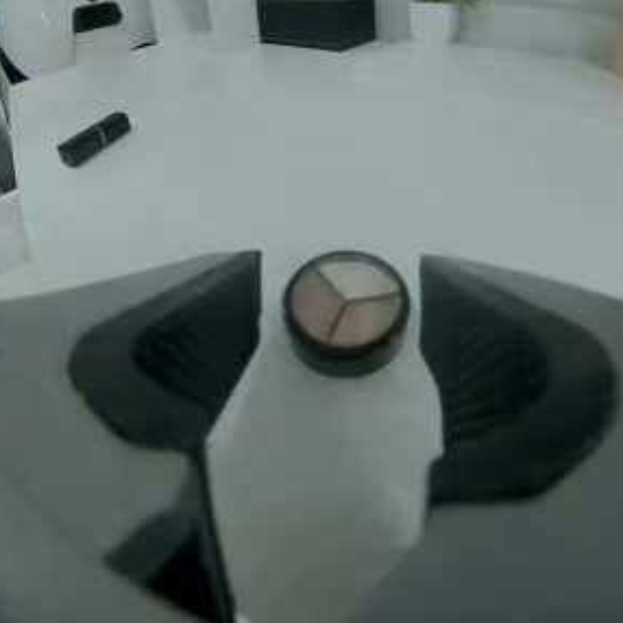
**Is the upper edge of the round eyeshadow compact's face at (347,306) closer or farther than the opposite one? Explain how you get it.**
Normal (right, down, forward): (-0.10, -0.53, -0.84)
Result: farther

